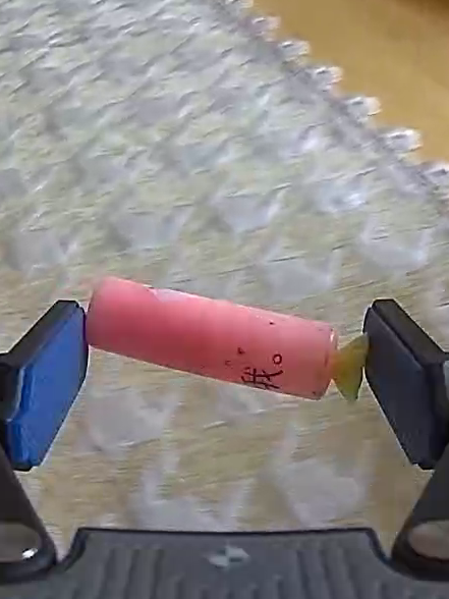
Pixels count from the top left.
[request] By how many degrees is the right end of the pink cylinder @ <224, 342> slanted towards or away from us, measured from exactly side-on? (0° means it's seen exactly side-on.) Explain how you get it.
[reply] Ends: right <362, 373>; left <87, 306>
Axis, left to right (right, down, forward): (0.96, 0.23, -0.13)
Result: 7° towards us
